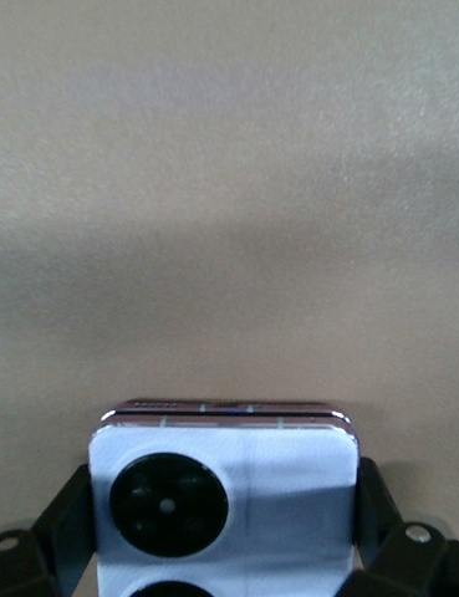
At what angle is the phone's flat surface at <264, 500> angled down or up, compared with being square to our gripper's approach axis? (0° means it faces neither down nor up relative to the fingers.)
Down by 2°
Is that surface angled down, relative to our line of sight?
Yes
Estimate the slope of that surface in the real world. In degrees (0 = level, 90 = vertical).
2°
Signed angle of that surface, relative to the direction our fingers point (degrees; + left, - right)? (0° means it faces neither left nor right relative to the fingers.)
0
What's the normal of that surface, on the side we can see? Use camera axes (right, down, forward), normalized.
x=-0.05, y=0.15, z=-0.99
